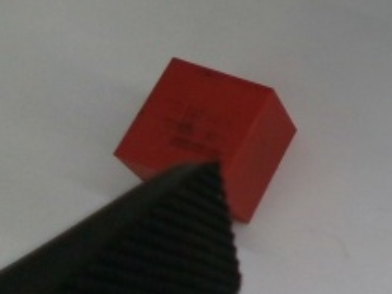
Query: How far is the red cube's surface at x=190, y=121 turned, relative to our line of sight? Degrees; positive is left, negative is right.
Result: 17
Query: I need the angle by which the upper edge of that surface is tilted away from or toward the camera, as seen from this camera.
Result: 21° away
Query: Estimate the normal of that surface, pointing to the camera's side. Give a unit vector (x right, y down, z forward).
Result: (-0.27, -0.33, -0.91)
